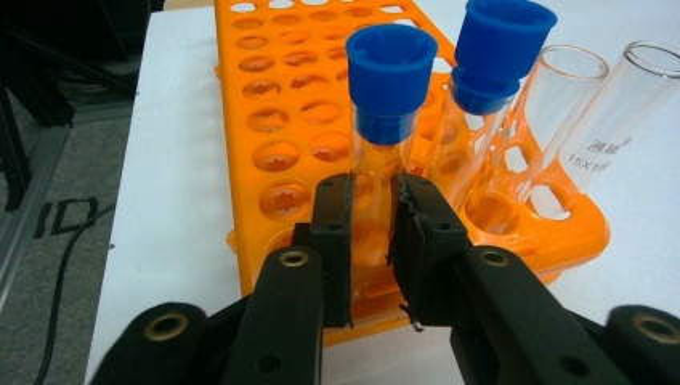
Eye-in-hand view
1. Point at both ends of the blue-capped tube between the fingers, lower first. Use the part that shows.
[366, 267] and [394, 25]
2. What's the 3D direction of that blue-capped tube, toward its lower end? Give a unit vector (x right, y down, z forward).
x=0.00, y=0.65, z=0.76
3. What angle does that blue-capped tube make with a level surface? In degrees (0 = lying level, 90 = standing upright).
88 degrees
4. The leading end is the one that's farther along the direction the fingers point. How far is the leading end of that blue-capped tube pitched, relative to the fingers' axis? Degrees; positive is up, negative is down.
-58
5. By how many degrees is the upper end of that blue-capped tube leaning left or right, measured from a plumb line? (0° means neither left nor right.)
Left by 1 degree
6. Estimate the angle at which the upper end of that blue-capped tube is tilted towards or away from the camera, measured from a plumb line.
Away by 2 degrees
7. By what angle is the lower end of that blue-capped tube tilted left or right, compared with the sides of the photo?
Left by 7 degrees
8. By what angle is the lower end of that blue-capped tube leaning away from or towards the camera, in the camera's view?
Away by 49 degrees
